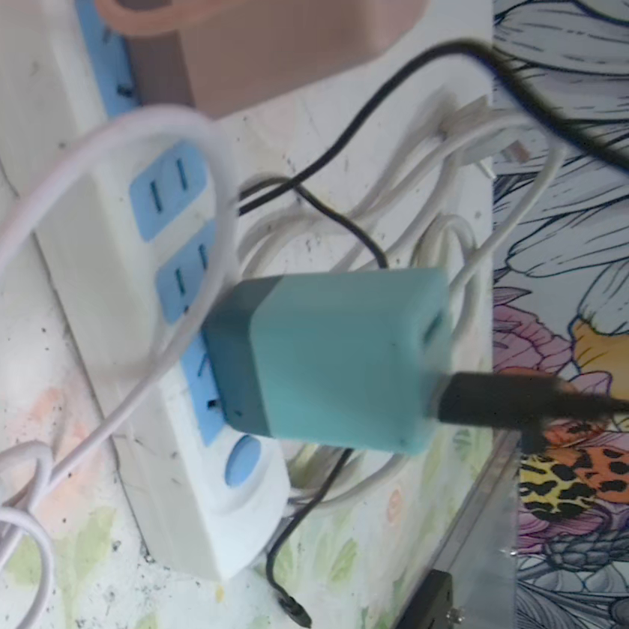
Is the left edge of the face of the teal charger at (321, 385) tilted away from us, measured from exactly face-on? yes
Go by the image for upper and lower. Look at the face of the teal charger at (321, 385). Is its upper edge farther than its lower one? no
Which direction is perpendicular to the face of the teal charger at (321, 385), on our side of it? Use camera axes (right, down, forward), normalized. [-0.30, 0.52, -0.80]
